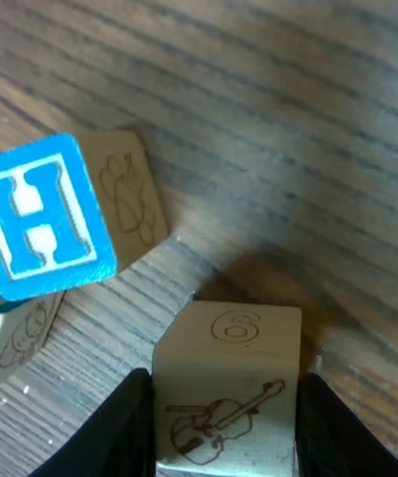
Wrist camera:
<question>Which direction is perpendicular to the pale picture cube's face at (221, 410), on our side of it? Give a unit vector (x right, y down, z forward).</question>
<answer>x=-0.15, y=0.15, z=-0.98</answer>
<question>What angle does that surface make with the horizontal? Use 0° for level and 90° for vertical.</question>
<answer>9 deg</answer>
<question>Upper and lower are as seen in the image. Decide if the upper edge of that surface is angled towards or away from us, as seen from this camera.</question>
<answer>towards us</answer>
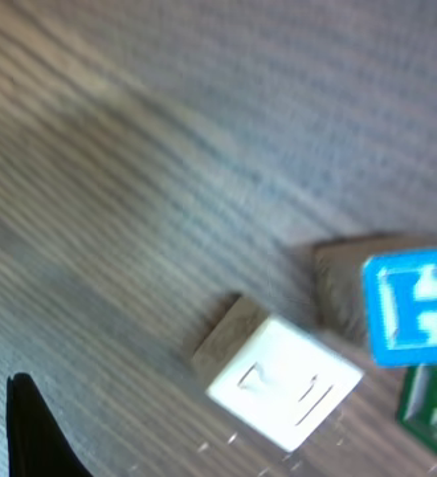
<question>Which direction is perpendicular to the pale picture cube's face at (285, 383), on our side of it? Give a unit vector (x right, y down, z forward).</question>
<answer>x=0.22, y=0.10, z=-0.97</answer>
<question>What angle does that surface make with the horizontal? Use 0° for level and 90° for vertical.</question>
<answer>1 deg</answer>
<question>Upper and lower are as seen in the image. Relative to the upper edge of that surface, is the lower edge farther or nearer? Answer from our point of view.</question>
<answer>farther</answer>
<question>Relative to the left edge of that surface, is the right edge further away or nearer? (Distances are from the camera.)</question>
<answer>further away</answer>
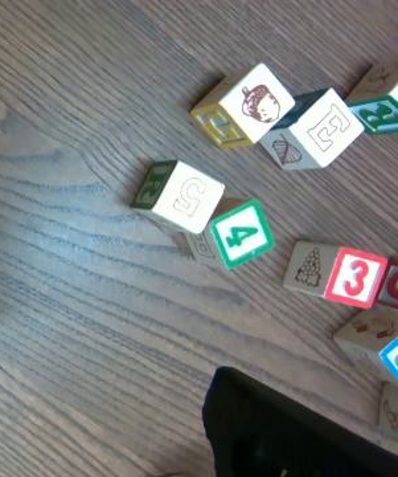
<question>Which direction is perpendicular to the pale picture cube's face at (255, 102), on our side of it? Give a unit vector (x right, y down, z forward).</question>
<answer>x=0.50, y=0.10, z=-0.86</answer>
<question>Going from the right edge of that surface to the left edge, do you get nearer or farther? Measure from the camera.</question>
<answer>nearer</answer>
